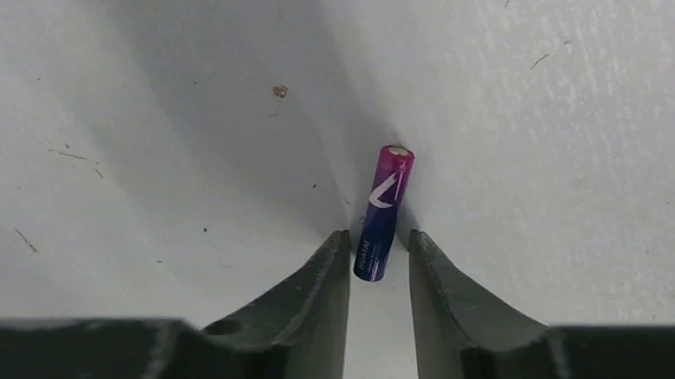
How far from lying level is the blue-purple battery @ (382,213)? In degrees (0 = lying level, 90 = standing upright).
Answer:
2 degrees.
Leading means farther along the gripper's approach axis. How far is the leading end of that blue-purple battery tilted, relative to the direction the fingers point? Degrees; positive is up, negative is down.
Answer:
60
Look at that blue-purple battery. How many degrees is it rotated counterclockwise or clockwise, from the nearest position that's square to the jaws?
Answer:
14 degrees clockwise.
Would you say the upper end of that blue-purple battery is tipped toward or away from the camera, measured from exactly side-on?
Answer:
Toward the camera.
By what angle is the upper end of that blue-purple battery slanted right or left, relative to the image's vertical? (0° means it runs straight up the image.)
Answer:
13 degrees right.
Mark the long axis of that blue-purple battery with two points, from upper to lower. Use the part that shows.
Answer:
(397,146) and (367,280)
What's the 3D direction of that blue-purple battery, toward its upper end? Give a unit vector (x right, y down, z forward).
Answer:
(0.17, -0.92, -0.36)
